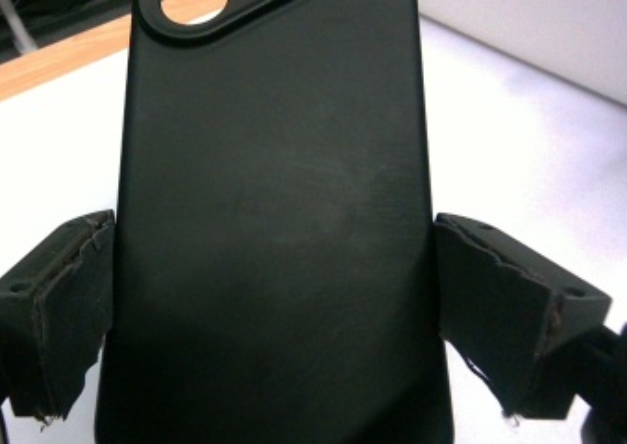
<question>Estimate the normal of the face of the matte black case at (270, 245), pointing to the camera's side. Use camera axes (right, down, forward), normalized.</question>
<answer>(0.18, -0.12, -0.98)</answer>
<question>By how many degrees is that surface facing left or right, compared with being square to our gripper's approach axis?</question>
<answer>Left by 1 degree</answer>
